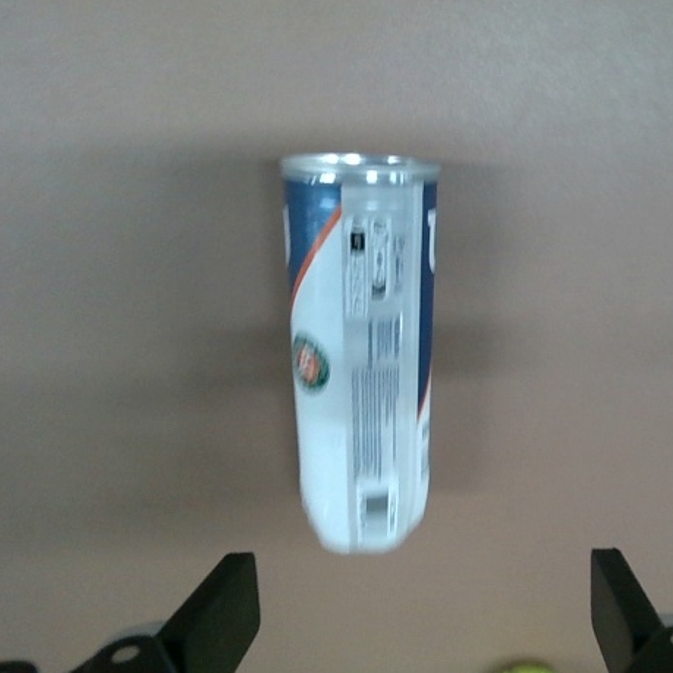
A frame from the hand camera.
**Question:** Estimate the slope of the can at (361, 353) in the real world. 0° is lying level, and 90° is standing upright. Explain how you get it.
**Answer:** Ends: lower (366, 553); upper (357, 153)
Axis, upper to lower (right, down, forward): x=0.03, y=0.94, z=0.33
Up: x=-0.17, y=0.35, z=-0.92
Result: 1 deg

